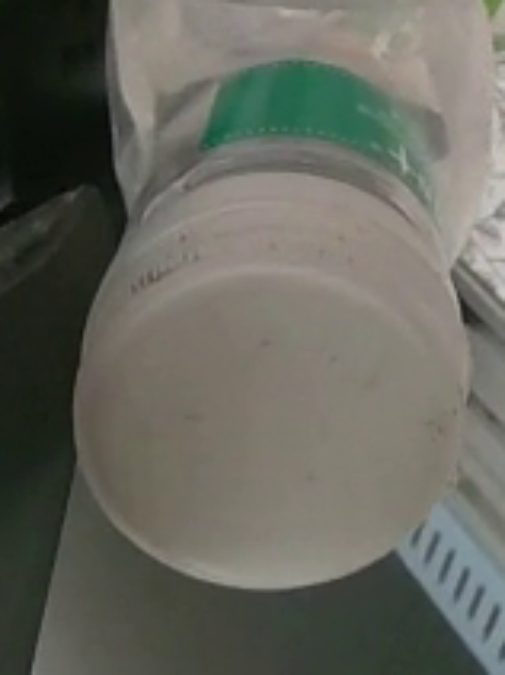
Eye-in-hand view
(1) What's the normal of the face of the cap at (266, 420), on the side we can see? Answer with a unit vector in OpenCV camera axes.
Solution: x=-0.08, y=0.45, z=-0.89
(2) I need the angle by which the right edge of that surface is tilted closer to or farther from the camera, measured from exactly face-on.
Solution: Closer by 4 deg
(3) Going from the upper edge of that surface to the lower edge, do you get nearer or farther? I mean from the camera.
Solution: Farther
